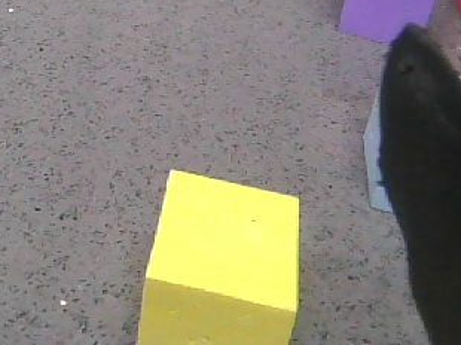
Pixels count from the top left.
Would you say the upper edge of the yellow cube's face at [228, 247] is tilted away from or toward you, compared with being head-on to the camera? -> Away from me.
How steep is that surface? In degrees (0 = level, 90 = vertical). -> 0°.
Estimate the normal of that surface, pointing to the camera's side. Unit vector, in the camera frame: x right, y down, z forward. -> (0.15, -0.71, -0.68)
